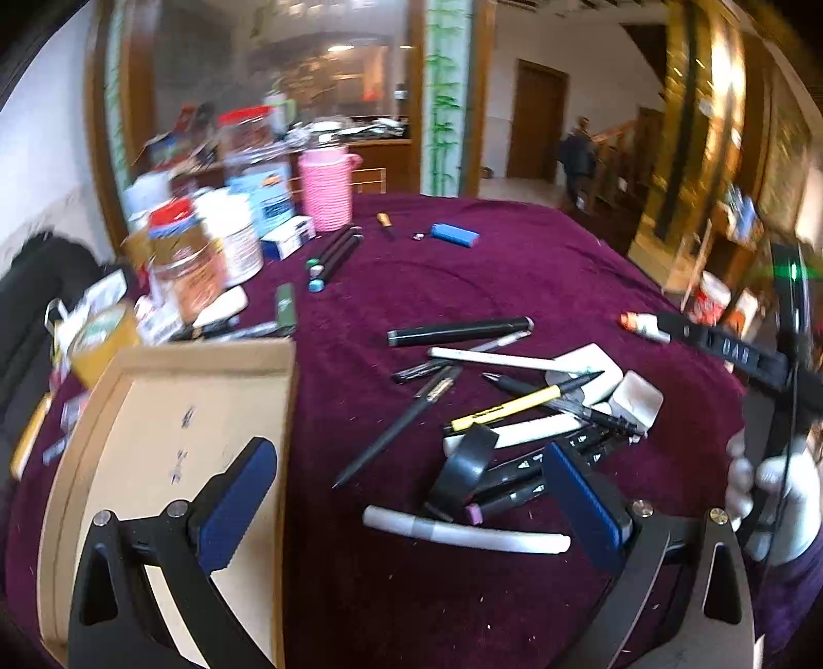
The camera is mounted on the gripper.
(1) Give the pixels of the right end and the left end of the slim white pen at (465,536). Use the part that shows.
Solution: (570,545) and (363,514)
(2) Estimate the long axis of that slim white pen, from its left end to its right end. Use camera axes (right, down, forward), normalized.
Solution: [0.97, 0.17, -0.14]
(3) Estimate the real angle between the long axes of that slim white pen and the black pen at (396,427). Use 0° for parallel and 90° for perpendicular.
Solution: 64°
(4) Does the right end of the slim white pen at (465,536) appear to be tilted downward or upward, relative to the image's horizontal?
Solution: Down
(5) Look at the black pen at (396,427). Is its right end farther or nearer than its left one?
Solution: Farther
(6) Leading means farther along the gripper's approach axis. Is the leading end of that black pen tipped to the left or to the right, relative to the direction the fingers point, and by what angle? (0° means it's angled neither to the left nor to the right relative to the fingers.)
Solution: 43° right
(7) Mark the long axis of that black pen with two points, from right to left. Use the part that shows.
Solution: (459,365) and (332,488)
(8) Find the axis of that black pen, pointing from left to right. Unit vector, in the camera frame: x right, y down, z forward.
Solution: [0.63, -0.50, 0.59]
